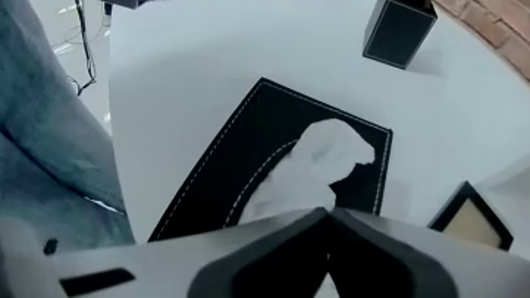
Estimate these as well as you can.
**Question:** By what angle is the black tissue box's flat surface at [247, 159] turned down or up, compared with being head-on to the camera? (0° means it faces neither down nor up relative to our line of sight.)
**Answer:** 24 degrees up.

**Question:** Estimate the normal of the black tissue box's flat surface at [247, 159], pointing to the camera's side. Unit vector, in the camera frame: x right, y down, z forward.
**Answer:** (-0.04, -0.44, -0.90)

